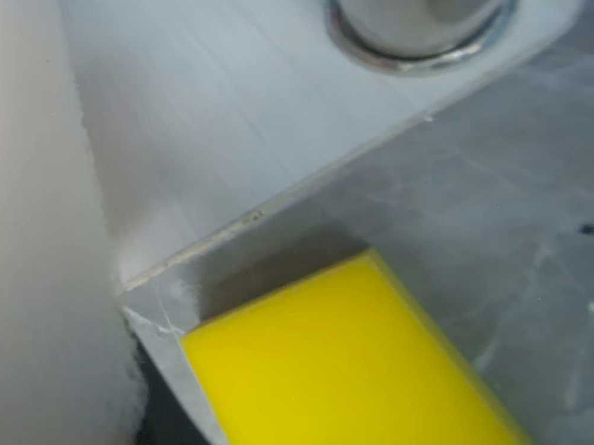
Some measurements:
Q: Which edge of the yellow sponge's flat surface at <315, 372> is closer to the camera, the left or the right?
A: right
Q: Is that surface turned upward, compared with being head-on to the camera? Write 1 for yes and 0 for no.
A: 0
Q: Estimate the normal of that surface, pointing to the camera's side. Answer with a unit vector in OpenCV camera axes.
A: (-0.20, 0.09, -0.98)
